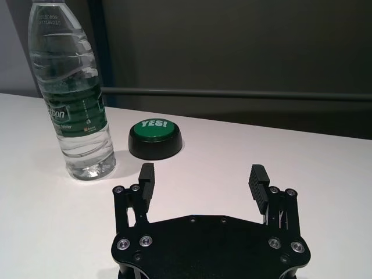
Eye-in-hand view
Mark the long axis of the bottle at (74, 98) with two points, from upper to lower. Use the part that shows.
(47, 0) and (96, 178)
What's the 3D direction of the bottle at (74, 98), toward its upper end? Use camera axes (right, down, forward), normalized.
x=-0.02, y=-0.87, z=-0.50
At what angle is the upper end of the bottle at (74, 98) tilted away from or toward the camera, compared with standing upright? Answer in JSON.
{"direction": "none", "degrees": 0}
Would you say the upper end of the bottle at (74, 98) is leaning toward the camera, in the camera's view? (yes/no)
yes
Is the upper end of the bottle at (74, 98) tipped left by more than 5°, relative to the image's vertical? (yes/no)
yes
